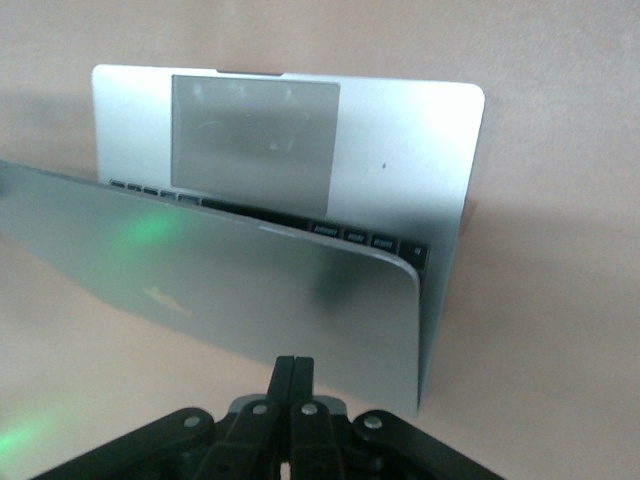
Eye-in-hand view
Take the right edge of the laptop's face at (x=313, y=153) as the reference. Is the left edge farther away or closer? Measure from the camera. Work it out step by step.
Normal (right, down, forward): (-0.41, 0.19, -0.89)
Result: Farther away.
